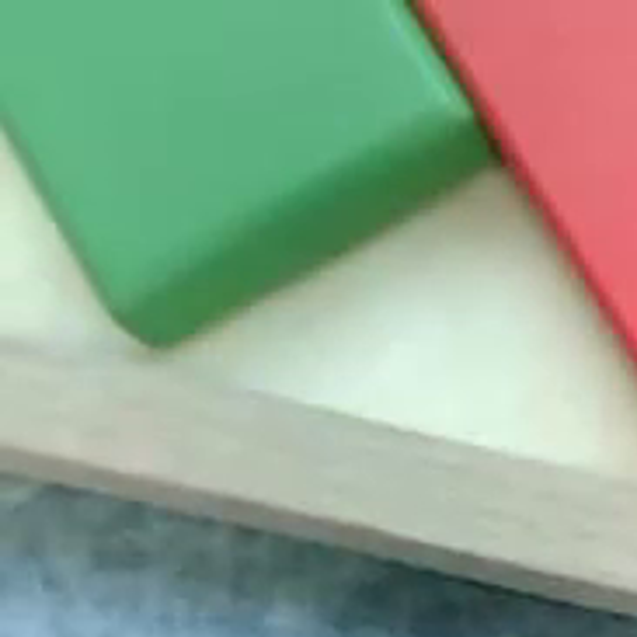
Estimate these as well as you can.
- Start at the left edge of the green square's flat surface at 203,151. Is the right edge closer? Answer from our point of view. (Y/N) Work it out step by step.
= Normal (right, down, forward): (-0.39, -0.36, -0.85)
Result: Y
